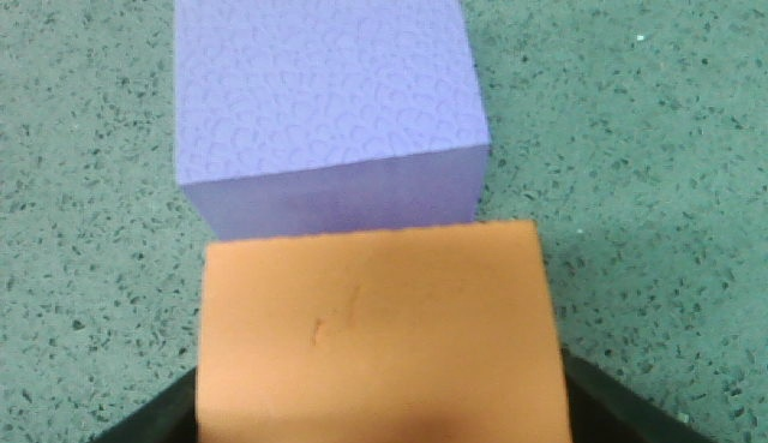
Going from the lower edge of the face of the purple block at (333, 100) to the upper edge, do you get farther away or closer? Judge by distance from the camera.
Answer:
Farther away.
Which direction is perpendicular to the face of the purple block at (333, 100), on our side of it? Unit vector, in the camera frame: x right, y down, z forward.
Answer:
[-0.06, -0.43, -0.90]
